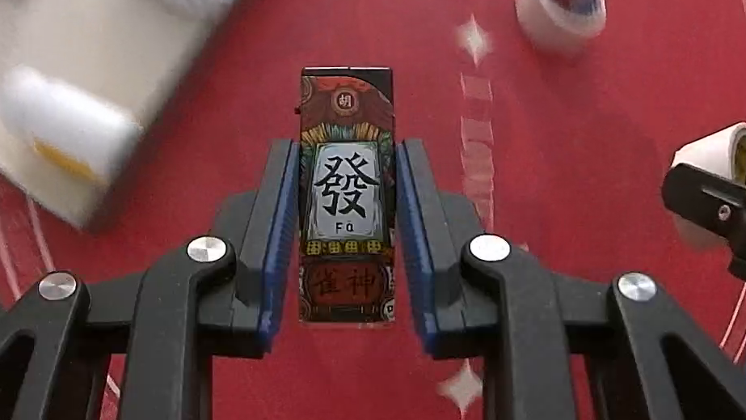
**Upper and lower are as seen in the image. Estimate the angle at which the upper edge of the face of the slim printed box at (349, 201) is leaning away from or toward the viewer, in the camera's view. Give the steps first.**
Normal (right, down, forward): (0.03, -0.03, -1.00)
Result: away from the viewer by 3°

